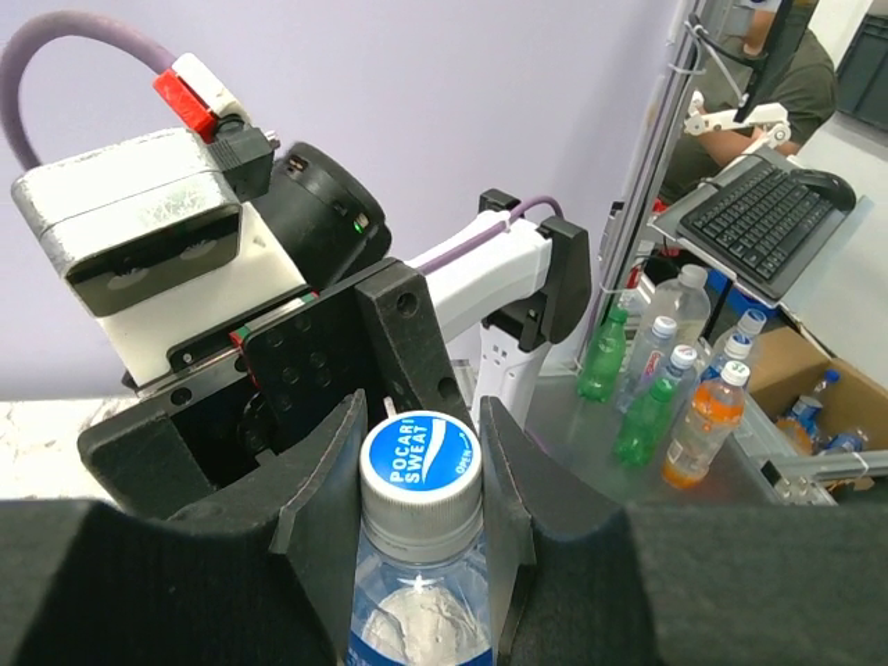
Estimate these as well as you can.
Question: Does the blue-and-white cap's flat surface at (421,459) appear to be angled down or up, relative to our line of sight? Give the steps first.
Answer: Normal (right, down, forward): [0.00, -0.79, -0.61]
Result: up

